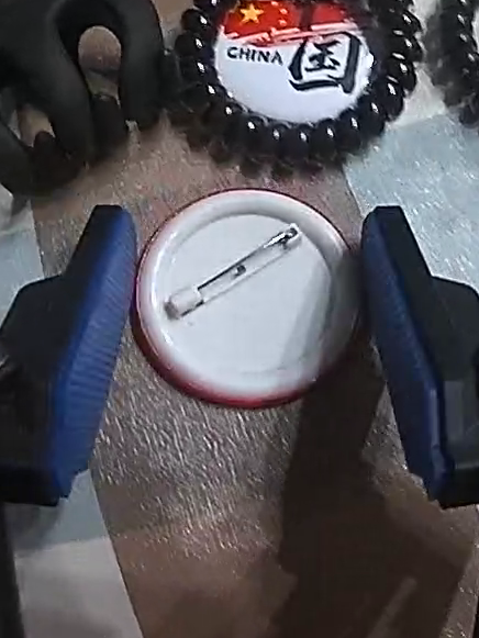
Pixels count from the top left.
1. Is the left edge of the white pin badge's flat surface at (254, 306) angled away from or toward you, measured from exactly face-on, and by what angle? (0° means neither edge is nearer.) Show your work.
Normal (right, down, forward): x=0.02, y=-0.14, z=-0.99
Result: 3° toward
